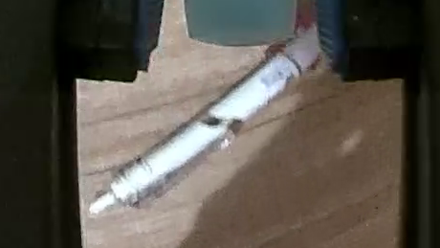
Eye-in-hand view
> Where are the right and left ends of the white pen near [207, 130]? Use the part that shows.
[319, 35] and [88, 212]
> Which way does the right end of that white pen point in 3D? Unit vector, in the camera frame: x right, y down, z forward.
(0.75, -0.66, 0.11)
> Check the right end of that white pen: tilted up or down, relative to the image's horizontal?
Up
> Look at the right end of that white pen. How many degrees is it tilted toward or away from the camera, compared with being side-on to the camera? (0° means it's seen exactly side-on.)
5° away
